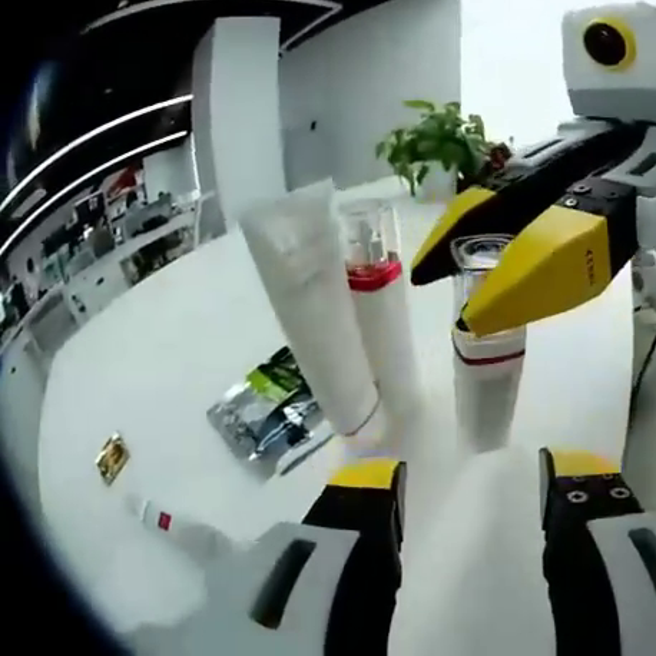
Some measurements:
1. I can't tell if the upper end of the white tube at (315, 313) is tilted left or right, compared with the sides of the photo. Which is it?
left
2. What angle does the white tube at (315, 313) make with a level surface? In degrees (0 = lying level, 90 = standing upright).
87°
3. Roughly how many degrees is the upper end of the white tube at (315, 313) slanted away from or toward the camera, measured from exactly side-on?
toward by 30°
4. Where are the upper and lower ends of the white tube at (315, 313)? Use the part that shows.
(284, 190) and (362, 431)
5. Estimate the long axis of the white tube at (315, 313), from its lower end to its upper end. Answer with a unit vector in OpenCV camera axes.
(-0.28, -0.83, -0.48)
